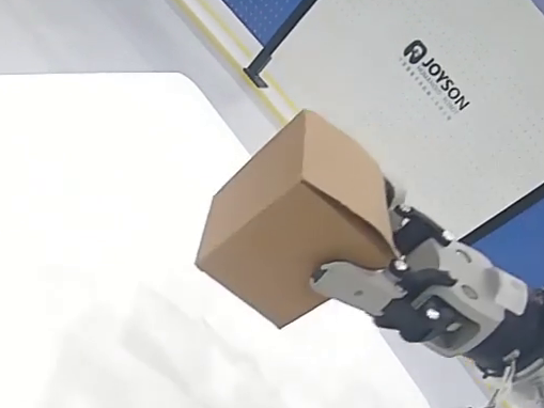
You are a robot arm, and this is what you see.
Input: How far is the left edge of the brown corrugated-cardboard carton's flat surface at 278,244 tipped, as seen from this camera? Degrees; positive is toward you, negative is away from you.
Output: -3
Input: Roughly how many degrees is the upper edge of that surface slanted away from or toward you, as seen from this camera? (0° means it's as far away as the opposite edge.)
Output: toward by 36 degrees
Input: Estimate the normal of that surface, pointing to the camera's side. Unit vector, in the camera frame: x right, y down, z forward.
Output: [-0.05, 0.53, -0.85]
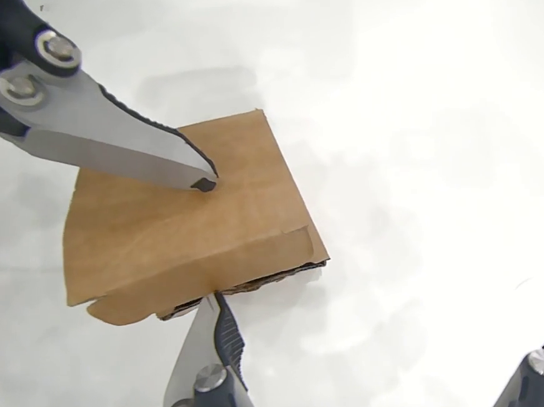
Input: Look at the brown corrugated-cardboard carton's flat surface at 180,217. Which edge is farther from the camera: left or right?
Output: left
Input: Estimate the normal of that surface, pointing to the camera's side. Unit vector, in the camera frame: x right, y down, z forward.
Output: [-0.25, -0.61, -0.75]
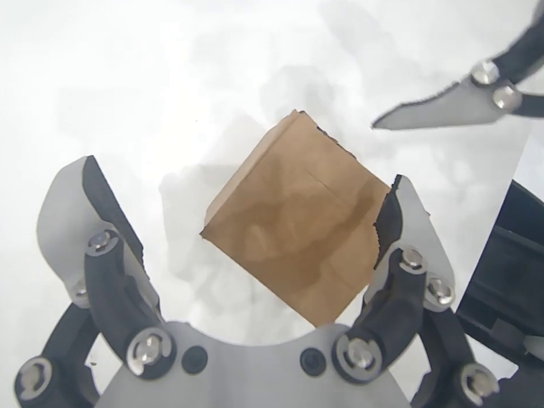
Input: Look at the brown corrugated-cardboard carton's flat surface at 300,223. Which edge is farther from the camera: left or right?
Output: right
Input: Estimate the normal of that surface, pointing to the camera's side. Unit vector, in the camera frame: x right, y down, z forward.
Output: [0.09, 0.13, -0.99]
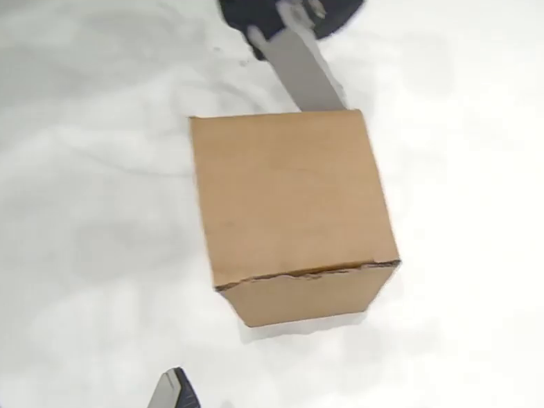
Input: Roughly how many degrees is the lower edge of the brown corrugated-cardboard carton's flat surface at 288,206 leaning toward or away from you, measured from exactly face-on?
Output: toward by 33 degrees
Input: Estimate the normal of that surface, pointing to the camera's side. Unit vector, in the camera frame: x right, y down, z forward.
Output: [-0.08, -0.54, -0.84]
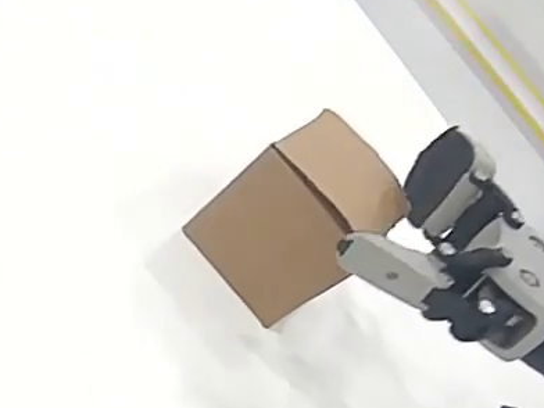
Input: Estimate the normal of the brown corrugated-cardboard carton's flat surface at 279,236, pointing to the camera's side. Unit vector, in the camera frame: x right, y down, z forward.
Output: [-0.35, 0.37, -0.86]
